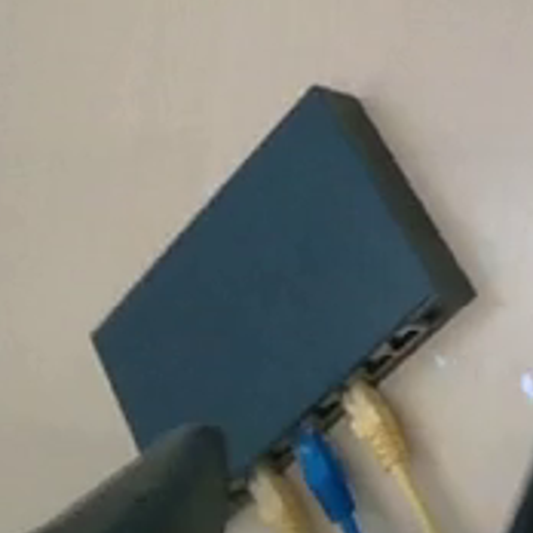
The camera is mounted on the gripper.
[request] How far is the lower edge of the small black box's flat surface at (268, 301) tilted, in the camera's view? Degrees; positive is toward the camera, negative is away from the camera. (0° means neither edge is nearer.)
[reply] 5
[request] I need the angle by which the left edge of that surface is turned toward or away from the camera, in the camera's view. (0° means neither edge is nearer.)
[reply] 45° away.
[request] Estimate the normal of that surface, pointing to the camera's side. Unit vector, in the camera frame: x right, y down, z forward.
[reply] [-0.71, -0.08, -0.70]
